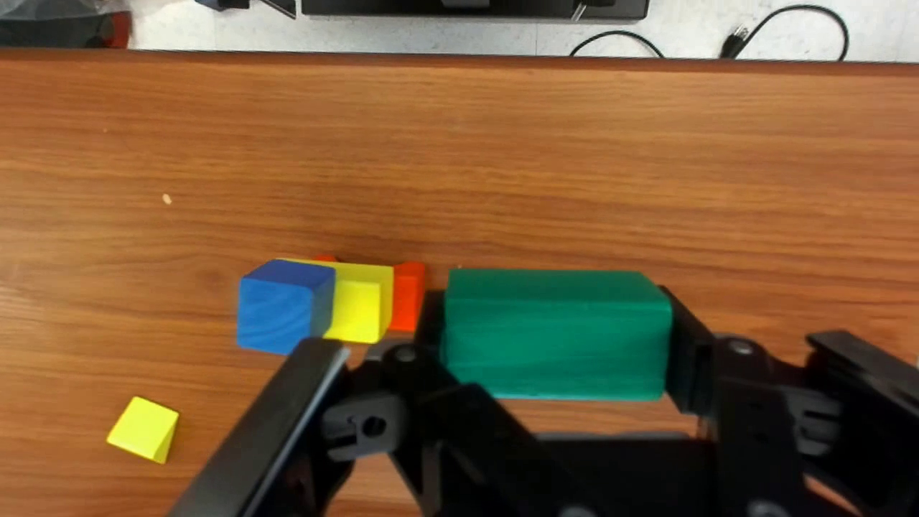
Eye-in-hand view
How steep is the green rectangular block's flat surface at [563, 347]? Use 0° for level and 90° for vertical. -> 6 degrees
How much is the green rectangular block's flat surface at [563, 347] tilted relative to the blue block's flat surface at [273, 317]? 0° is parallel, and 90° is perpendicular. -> 11 degrees
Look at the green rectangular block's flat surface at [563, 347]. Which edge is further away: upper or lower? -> lower
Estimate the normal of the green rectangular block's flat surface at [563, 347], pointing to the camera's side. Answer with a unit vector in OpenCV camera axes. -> x=-0.05, y=0.16, z=-0.99
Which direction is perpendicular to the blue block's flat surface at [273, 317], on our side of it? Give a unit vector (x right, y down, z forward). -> x=-0.20, y=0.27, z=-0.94
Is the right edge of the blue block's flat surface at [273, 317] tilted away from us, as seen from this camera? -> no
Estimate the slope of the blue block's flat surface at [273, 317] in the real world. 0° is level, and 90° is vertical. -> 6 degrees
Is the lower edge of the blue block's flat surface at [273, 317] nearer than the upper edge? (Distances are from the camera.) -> no
